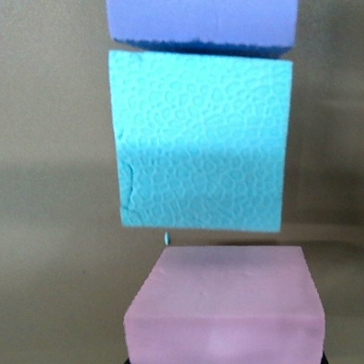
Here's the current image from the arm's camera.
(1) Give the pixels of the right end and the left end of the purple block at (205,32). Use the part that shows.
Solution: (295,33) and (109,30)
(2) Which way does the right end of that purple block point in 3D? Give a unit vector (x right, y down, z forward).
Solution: x=0.99, y=-0.01, z=-0.15
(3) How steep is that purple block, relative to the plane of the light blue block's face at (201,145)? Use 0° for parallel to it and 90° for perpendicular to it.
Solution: 2°.
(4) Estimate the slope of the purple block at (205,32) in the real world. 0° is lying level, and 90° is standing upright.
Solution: 2°.
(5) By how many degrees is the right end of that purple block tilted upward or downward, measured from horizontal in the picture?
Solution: Downward by 1°.
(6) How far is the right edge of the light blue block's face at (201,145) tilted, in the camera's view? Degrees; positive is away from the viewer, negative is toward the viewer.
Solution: -7
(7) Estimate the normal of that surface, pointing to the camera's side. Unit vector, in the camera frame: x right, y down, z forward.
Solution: x=-0.17, y=0.23, z=-0.96
